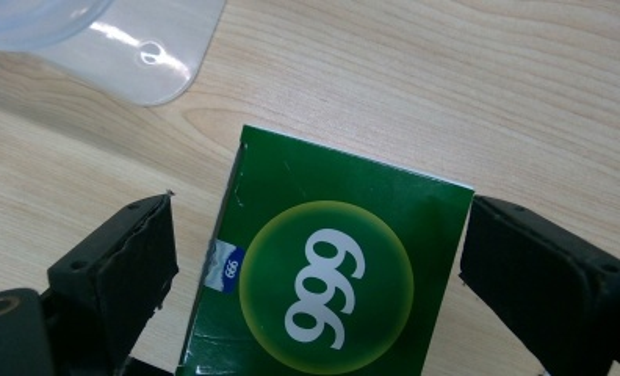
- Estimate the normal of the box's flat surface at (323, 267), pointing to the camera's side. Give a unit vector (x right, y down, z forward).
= [0.07, 0.03, -1.00]
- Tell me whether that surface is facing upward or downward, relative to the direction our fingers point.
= Up.
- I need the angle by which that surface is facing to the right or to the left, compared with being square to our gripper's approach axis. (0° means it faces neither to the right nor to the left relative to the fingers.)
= 0 deg.
